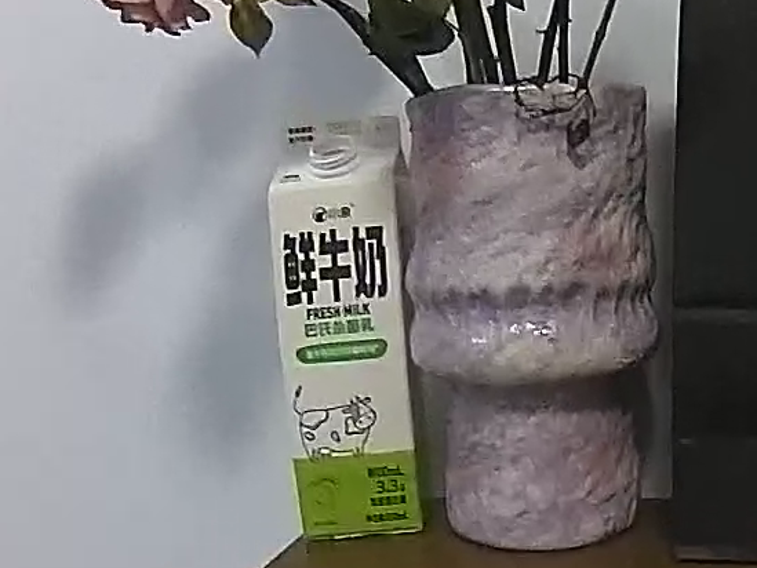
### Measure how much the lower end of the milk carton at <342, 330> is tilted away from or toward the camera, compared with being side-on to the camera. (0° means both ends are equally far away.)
Away by 7 deg.

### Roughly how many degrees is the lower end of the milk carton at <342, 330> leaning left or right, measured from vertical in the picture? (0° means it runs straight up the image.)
Right by 5 deg.

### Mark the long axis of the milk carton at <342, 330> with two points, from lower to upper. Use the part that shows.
<367, 537> and <328, 122>

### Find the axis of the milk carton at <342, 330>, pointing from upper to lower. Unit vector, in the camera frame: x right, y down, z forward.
x=0.10, y=0.99, z=0.08

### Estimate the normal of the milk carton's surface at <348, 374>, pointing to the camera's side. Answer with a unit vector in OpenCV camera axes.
x=-0.17, y=0.10, z=-0.98

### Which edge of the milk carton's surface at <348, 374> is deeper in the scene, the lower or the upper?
Lower.

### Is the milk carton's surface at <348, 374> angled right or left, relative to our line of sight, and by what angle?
Left by 11 deg.

